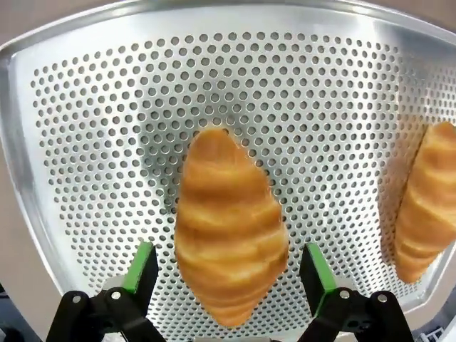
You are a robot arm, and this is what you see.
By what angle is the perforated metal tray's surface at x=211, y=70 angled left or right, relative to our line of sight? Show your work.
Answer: Normal (right, down, forward): x=0.07, y=0.34, z=-0.94
Result: 0°
